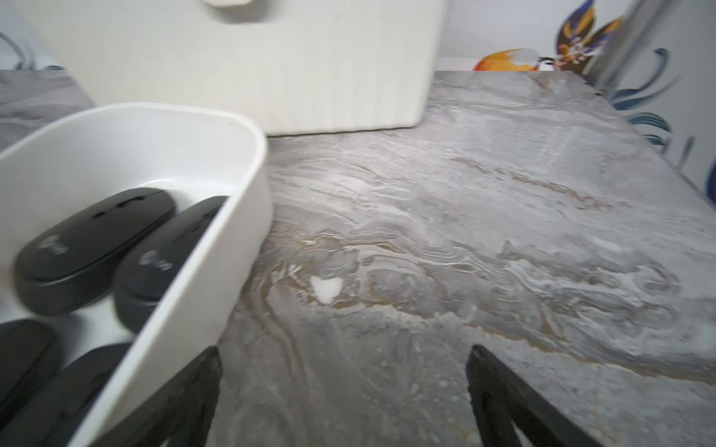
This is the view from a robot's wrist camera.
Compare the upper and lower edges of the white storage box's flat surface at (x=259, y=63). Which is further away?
Lower

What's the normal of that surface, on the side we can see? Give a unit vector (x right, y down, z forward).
(0.11, 0.82, -0.56)

